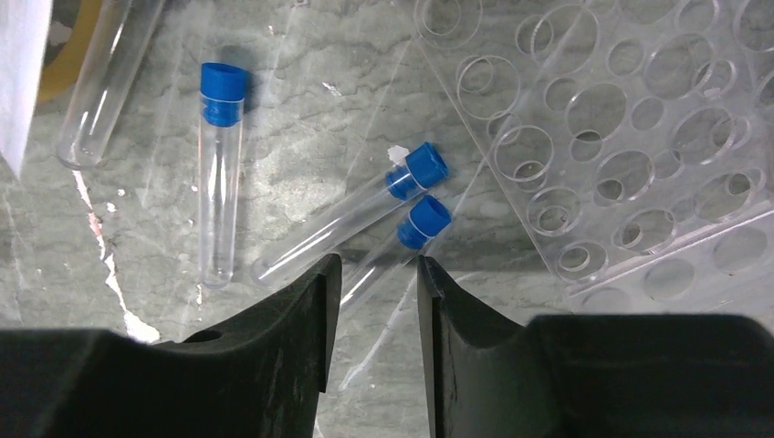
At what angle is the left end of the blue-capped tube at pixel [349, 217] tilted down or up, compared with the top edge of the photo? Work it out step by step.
Ends: left [254, 280]; right [440, 156]
Result: down by 33°
